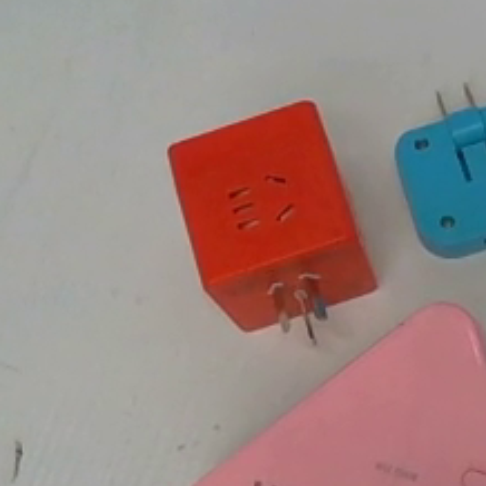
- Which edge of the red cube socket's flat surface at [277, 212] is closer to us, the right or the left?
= right
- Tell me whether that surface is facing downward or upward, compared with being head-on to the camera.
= up
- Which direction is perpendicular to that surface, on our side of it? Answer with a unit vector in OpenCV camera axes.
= (-0.23, -0.37, -0.90)
